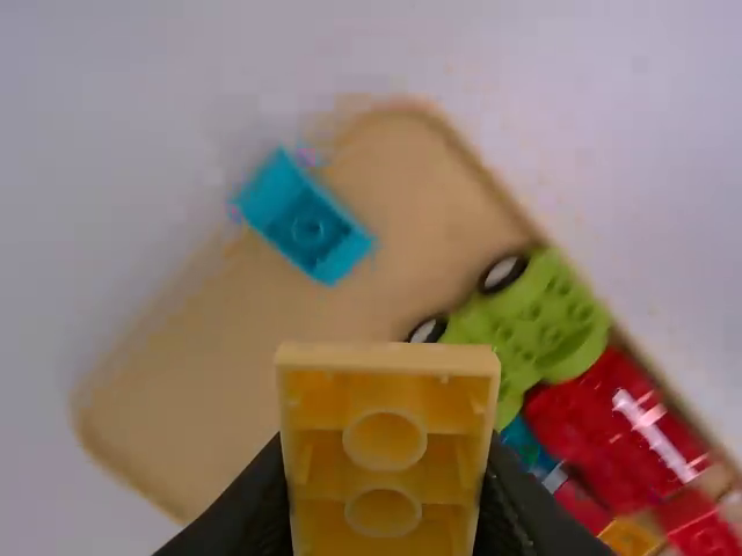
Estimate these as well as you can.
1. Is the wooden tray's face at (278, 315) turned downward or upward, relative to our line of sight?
down
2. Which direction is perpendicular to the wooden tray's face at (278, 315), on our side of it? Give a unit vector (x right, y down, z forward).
x=-0.06, y=0.32, z=-0.95
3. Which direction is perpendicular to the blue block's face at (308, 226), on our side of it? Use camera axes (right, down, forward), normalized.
x=0.06, y=0.42, z=-0.91
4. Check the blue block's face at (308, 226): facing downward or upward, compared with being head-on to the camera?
down
